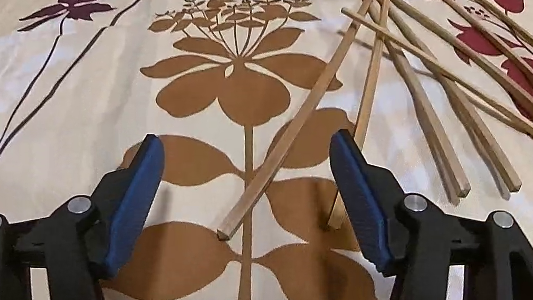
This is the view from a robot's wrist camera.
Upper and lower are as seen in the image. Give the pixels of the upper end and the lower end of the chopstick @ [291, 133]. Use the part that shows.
[356, 22] and [219, 239]
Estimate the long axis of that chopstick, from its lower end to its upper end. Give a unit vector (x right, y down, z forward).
[0.48, -0.72, 0.50]
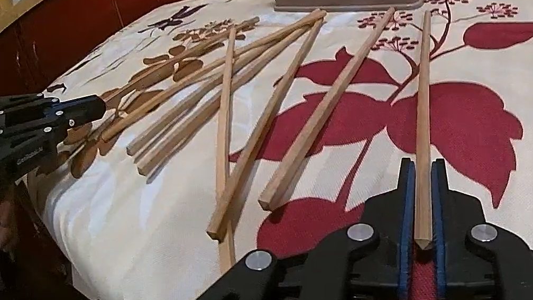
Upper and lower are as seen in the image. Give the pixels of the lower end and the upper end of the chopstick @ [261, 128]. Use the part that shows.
[213, 238] and [321, 21]
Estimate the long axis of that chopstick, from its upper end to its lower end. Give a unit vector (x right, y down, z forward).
[-0.32, 0.68, -0.66]
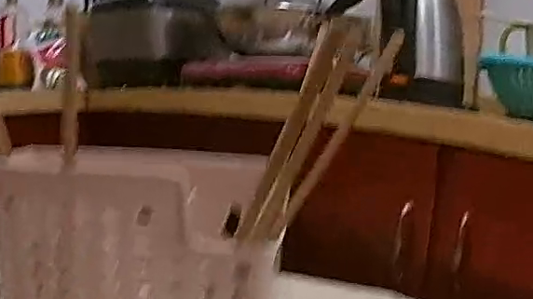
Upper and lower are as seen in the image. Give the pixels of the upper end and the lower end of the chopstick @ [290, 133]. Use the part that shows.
[338, 24] and [239, 241]
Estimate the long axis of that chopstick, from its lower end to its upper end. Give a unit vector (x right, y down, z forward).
[0.32, -0.71, -0.62]
